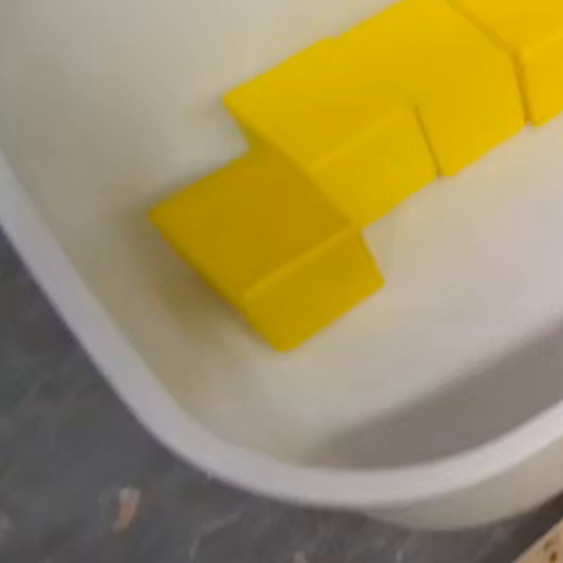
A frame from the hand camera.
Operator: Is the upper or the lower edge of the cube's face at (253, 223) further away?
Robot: upper
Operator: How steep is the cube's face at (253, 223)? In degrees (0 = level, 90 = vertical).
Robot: 2°
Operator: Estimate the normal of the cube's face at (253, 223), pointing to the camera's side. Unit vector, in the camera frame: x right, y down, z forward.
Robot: x=-0.30, y=-0.46, z=-0.83
